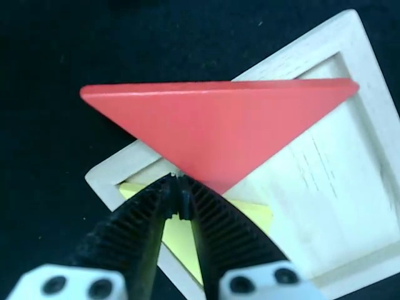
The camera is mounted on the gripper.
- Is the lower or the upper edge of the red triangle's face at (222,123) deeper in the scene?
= lower
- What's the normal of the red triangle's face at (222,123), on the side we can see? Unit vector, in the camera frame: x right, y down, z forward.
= x=0.04, y=0.52, z=-0.85
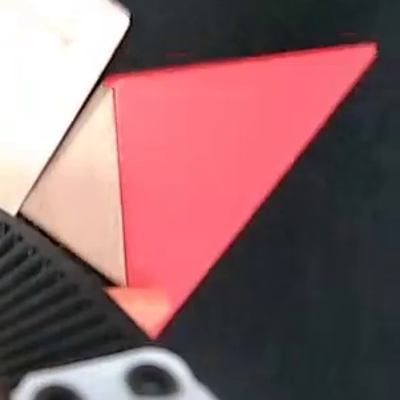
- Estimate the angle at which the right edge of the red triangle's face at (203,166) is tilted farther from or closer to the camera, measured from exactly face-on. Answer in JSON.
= {"direction": "farther", "degrees": 27}
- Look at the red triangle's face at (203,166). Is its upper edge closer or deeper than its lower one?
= closer
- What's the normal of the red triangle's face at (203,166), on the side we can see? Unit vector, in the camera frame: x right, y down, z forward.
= x=0.43, y=0.26, z=-0.86
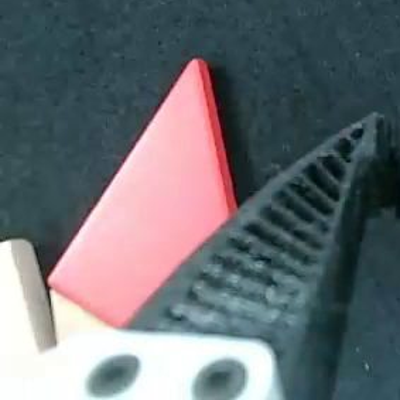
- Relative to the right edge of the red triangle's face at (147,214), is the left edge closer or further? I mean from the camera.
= further
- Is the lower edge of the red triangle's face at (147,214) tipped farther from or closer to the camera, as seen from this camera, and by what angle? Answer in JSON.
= {"direction": "closer", "degrees": 3}
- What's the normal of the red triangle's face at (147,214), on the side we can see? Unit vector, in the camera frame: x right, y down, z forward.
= x=-0.39, y=-0.05, z=-0.92
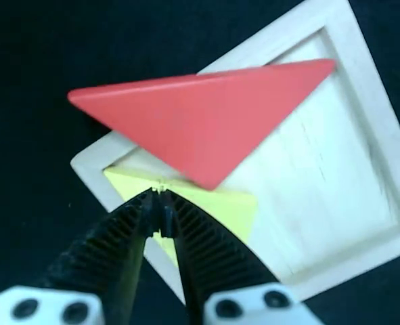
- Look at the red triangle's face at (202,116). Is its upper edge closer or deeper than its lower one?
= closer
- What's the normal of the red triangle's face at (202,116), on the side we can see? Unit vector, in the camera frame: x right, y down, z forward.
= x=0.11, y=0.43, z=-0.90
